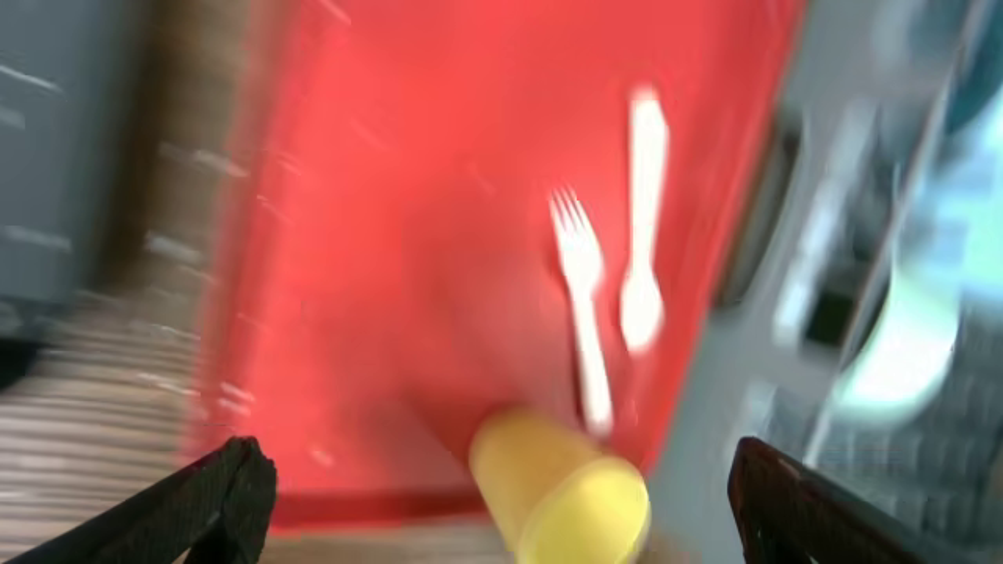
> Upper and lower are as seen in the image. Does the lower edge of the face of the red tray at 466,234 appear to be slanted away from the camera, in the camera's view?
Yes.
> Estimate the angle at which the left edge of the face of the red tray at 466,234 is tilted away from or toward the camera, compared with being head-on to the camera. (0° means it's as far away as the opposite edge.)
23 deg toward the camera.
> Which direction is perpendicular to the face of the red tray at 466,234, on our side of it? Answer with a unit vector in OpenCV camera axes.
(0.44, 0.23, -0.87)
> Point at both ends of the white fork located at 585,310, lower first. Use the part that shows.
599,436 and 571,187
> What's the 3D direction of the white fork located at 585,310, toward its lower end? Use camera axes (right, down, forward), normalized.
(0.16, 0.93, 0.33)
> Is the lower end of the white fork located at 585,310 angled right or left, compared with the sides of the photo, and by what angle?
6 deg right.
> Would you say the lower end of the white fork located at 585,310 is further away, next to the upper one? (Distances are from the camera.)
Yes.
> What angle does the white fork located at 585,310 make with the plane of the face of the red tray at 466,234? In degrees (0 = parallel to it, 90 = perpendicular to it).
1 deg.
